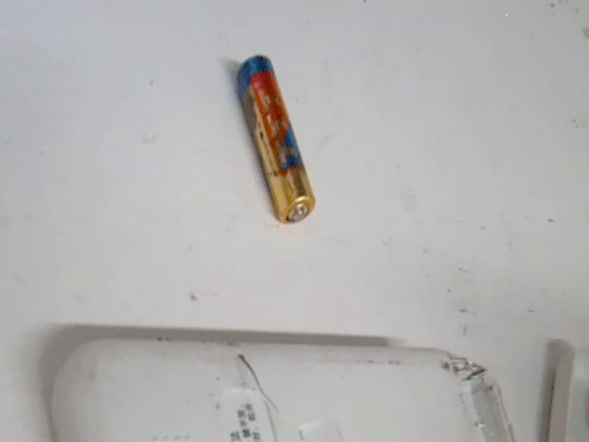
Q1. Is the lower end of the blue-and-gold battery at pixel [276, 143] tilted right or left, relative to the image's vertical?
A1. Right

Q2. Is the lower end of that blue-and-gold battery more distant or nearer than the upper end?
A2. Nearer

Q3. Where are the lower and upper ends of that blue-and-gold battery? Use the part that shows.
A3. [299, 220] and [250, 58]

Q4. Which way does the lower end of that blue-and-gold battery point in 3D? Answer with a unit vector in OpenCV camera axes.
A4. x=0.32, y=0.83, z=-0.46

